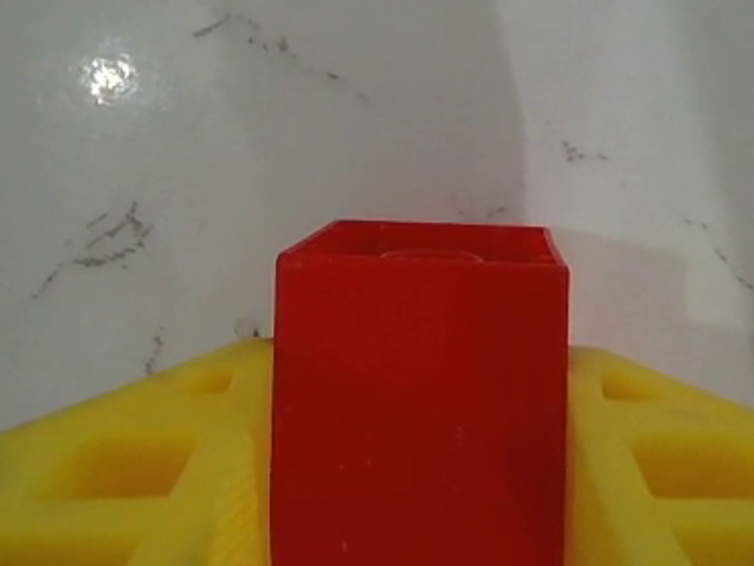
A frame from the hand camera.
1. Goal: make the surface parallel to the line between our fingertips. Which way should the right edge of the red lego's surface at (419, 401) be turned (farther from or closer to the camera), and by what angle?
Turn it 4 degrees farther from the camera.
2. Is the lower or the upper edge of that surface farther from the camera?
Lower.
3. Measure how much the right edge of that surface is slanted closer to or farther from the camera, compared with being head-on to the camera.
5 degrees closer.
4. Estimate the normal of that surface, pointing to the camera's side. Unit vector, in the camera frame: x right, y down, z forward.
(-0.13, 0.17, -0.98)
